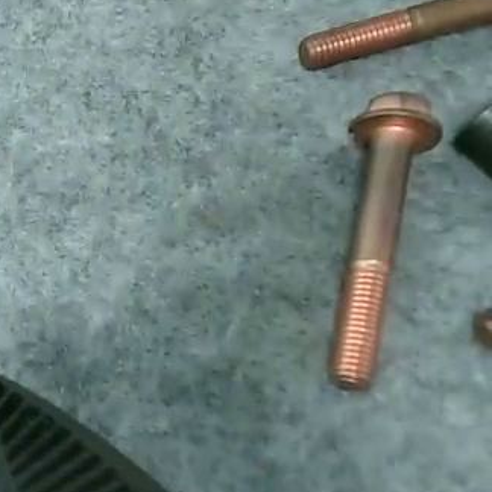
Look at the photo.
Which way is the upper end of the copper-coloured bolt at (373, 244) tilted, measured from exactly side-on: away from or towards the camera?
away from the camera
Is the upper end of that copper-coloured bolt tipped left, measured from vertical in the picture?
no
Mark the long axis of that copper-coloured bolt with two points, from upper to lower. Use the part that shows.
(402, 93) and (346, 388)
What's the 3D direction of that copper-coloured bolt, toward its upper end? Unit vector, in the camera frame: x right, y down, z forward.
(0.20, -0.91, 0.36)
